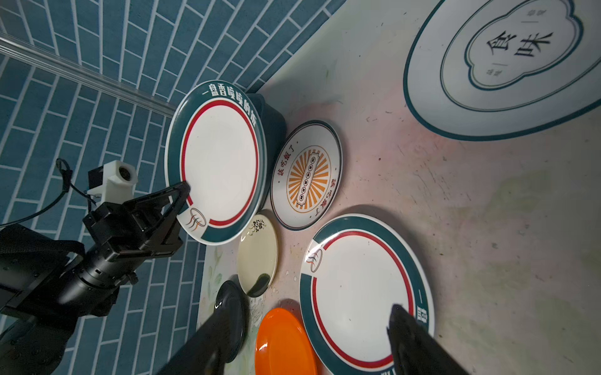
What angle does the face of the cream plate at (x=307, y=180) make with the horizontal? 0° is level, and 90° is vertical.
1 degree
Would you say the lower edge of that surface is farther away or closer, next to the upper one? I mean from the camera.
closer
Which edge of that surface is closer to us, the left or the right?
right
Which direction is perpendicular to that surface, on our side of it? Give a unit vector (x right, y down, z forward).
x=-0.73, y=-0.20, z=-0.65
